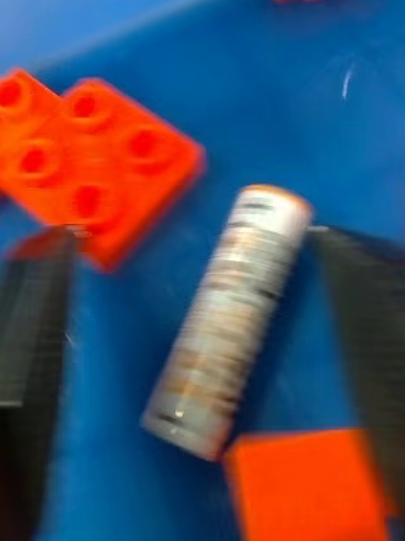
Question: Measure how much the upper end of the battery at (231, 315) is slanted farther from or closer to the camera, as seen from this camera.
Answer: Farther from the camera by 13°

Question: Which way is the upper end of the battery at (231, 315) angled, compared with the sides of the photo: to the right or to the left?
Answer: To the right

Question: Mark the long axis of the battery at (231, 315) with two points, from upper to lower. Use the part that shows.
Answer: (281, 189) and (178, 446)

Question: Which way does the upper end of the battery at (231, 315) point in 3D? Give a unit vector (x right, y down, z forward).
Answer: (0.38, -0.89, 0.27)

